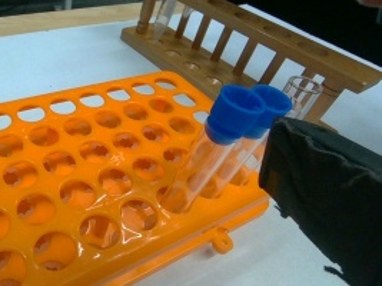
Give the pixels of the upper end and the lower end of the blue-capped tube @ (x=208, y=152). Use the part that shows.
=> (x=250, y=90) and (x=168, y=210)
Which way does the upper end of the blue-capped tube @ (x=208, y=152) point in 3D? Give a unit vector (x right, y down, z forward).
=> [0.34, -0.61, -0.71]
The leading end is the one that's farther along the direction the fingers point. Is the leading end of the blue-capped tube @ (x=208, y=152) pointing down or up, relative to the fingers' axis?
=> Down
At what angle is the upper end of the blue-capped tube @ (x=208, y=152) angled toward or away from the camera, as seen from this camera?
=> 48° toward
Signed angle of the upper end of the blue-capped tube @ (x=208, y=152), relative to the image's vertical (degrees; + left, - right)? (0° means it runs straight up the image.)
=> -34
